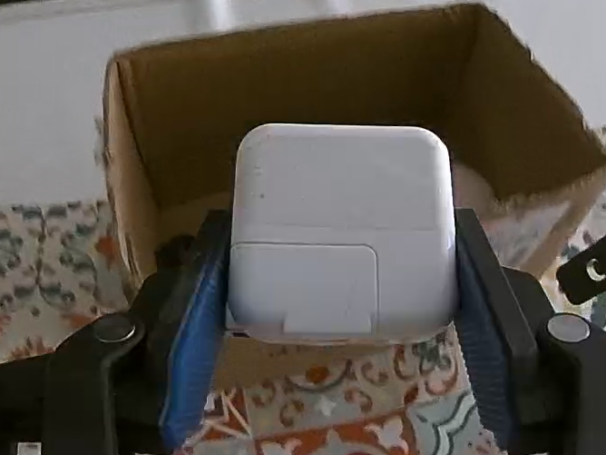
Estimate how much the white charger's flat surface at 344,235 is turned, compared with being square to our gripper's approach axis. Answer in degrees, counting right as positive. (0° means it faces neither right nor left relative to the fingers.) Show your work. Normal (right, down, forward): x=0.05, y=-0.18, z=-0.98
Fingers: x=0.05, y=-0.50, z=0.86
Result: 7
